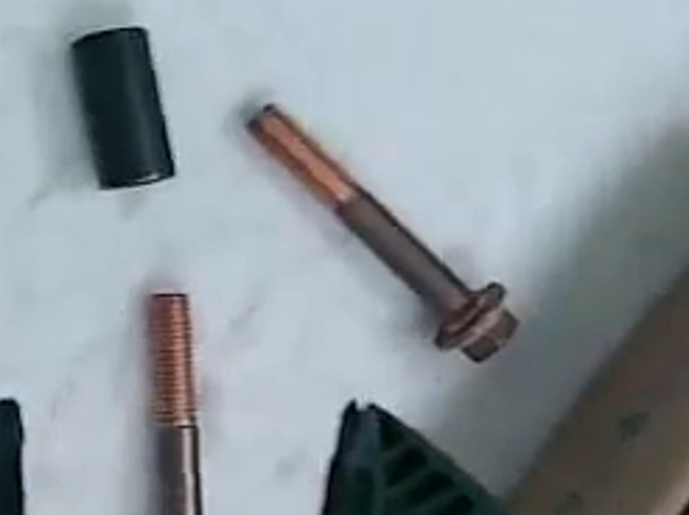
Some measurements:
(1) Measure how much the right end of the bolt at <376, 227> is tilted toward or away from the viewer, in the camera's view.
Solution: 11 degrees away
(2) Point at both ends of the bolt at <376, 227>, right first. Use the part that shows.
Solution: <501, 346> and <255, 113>
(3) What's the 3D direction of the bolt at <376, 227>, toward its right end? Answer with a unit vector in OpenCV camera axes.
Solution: [0.71, 0.68, 0.18]
